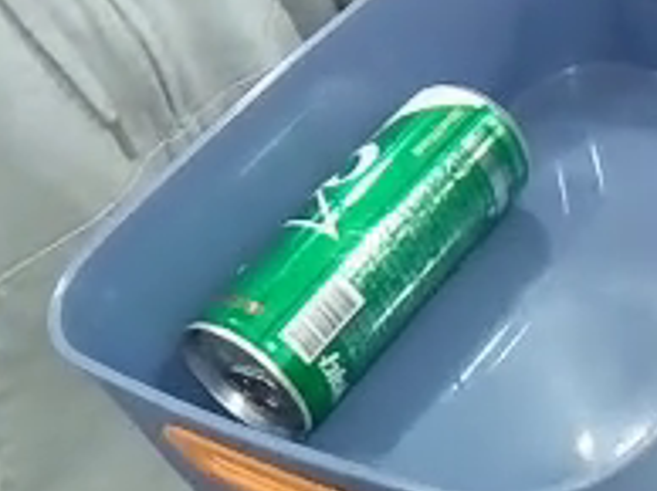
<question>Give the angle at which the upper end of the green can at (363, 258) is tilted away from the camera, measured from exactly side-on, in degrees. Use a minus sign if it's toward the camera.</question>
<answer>29</answer>
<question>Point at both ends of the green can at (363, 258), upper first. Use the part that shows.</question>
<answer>(499, 107) and (231, 413)</answer>
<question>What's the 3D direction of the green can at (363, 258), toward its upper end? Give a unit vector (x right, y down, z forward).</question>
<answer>(0.58, -0.67, 0.47)</answer>
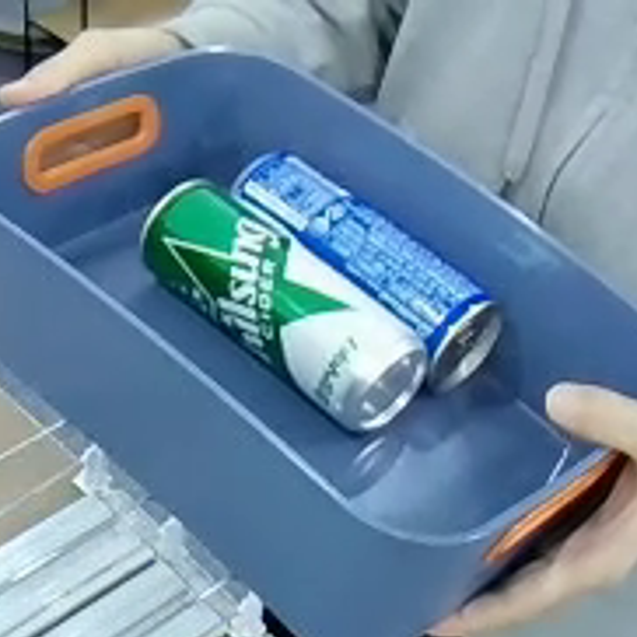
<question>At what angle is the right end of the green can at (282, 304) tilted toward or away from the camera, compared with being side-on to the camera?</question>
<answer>toward by 25 deg</answer>
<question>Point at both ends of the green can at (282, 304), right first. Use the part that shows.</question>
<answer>(406, 404) and (154, 209)</answer>
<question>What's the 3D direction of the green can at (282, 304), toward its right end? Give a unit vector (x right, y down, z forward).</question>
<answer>(0.72, 0.57, -0.38)</answer>
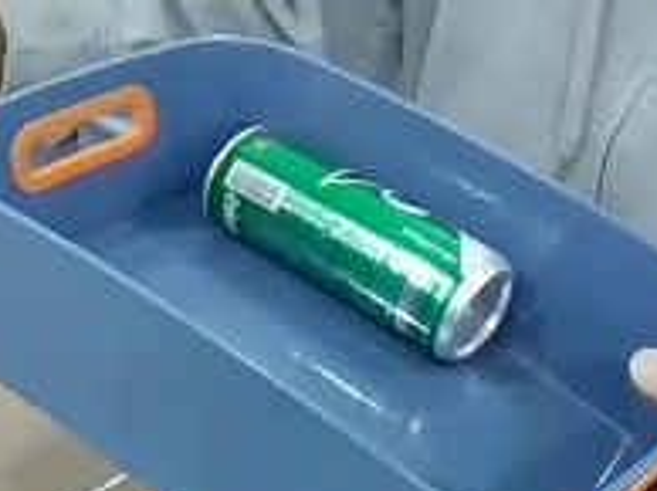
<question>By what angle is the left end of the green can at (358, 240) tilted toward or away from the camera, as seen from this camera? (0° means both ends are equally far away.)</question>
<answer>away by 27 deg</answer>
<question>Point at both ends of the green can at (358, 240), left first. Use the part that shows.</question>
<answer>(211, 165) and (501, 321)</answer>
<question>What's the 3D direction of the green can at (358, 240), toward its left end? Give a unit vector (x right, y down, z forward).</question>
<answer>(-0.78, -0.43, 0.46)</answer>
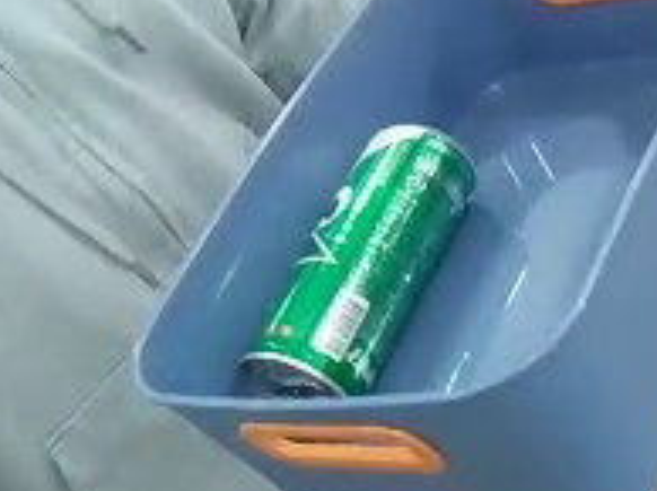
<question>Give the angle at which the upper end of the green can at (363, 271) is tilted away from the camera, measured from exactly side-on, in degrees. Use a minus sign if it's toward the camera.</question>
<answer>30</answer>
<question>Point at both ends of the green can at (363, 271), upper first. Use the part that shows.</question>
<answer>(446, 135) and (284, 410)</answer>
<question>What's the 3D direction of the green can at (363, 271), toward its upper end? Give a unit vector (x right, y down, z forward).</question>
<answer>(0.44, -0.74, 0.50)</answer>
